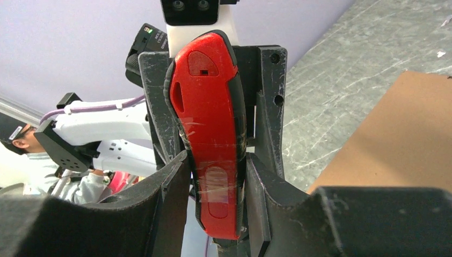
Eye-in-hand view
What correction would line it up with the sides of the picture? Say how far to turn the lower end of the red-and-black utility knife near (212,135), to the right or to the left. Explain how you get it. Ends: lower (227,240); upper (198,32)
Result: turn it left by 8°
